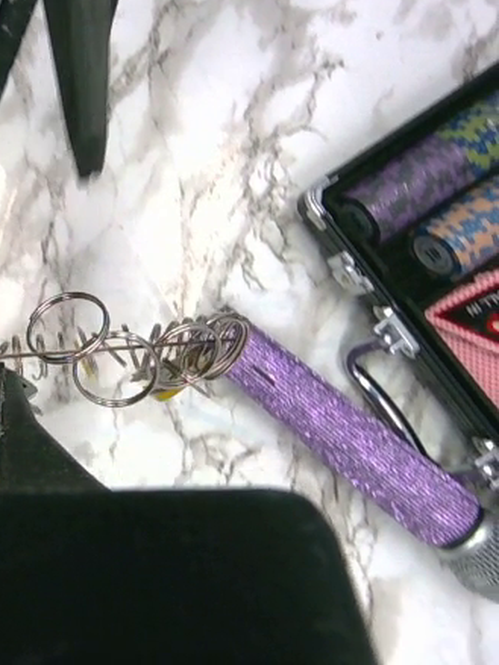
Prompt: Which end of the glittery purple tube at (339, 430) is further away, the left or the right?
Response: Right.

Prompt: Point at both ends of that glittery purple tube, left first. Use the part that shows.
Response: (237, 344) and (465, 536)

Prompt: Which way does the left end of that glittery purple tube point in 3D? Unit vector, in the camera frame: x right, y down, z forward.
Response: [-0.74, -0.66, -0.13]

